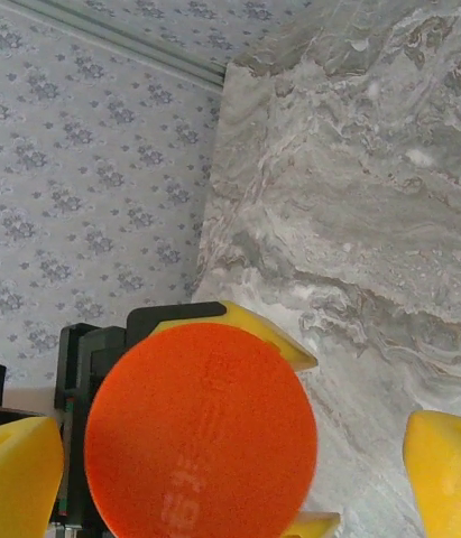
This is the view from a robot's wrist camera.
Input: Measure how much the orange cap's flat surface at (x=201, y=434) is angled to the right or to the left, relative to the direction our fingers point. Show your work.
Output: Normal (right, down, forward): (0.07, -0.29, -0.95)
Fingers: (-0.01, -0.43, 0.91)
Result: 6° to the right
